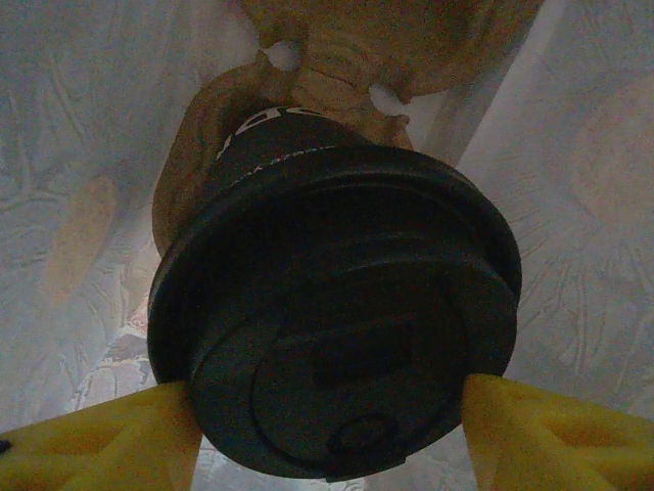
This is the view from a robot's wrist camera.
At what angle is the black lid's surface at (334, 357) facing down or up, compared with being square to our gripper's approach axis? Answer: down by 7°
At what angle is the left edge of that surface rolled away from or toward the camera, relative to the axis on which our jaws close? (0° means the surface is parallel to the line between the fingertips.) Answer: toward by 11°
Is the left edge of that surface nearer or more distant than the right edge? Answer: nearer
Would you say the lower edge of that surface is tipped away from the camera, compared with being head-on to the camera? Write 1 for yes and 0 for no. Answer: 1
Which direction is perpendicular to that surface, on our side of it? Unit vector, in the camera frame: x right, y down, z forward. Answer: (0.19, 0.52, -0.83)
